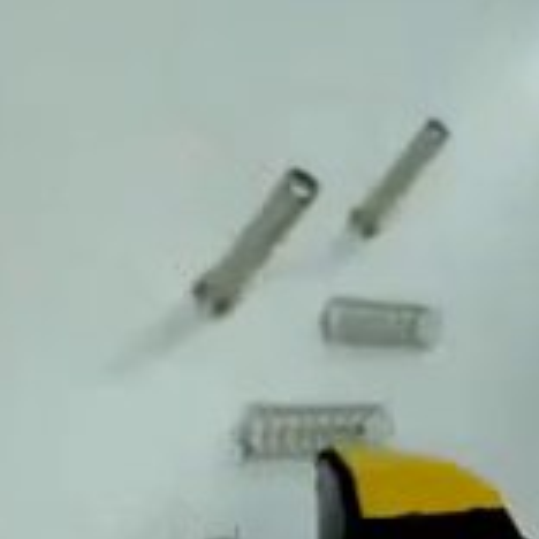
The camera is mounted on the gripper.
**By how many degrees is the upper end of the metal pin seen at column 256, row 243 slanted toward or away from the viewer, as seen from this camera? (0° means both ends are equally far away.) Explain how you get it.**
Ends: upper column 309, row 174; lower column 201, row 309
Axis, lower to upper (right, down, forward): [0.52, -0.59, -0.62]
Result: Toward by 38 degrees

